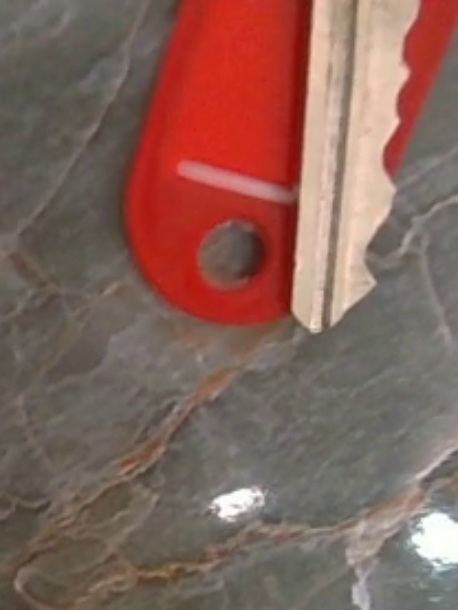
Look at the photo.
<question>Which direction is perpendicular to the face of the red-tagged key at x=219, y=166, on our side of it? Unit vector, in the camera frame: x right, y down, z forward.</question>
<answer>(0.20, 0.18, -0.96)</answer>
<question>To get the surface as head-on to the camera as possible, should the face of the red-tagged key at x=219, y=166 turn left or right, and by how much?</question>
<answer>Turn it 11° left</answer>
